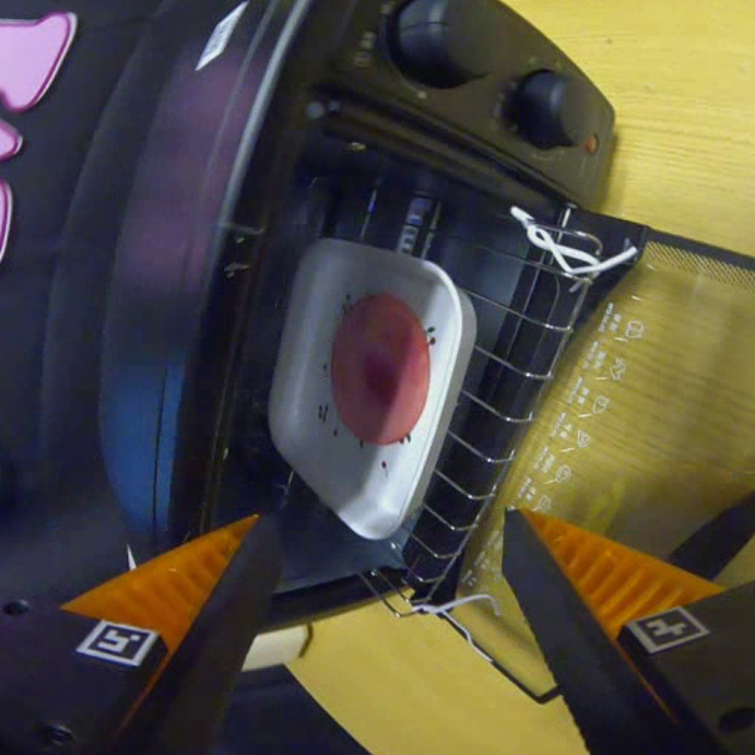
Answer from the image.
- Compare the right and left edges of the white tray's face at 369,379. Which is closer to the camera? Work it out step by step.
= Normal (right, down, forward): [-0.76, 0.03, -0.65]
Result: Right.
